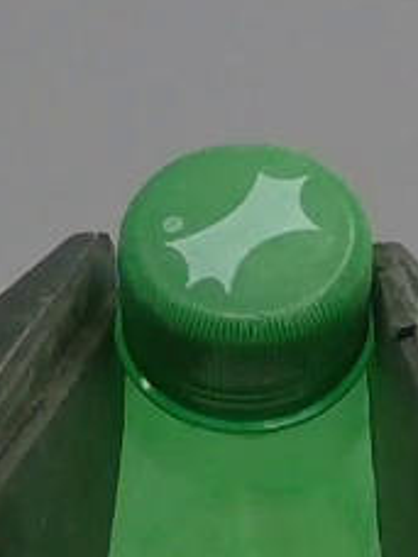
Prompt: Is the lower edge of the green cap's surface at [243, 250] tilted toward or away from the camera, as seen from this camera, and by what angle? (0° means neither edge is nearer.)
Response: 34 degrees toward

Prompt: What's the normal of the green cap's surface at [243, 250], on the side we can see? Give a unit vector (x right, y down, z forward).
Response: [-0.02, -0.54, -0.84]

